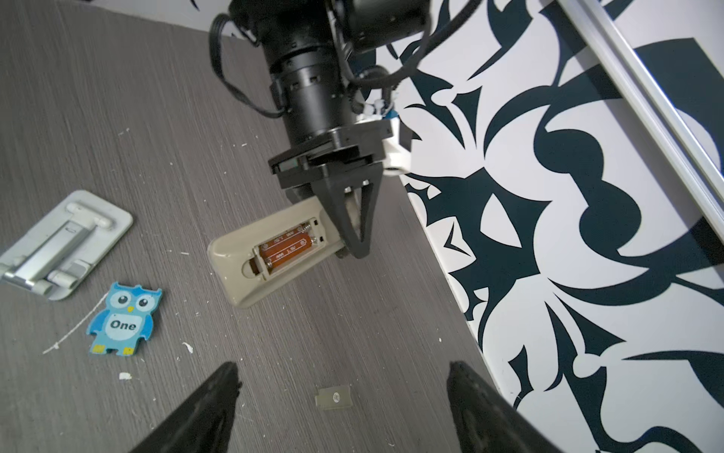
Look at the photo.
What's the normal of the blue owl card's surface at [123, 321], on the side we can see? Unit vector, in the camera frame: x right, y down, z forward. [0.56, -0.39, -0.74]
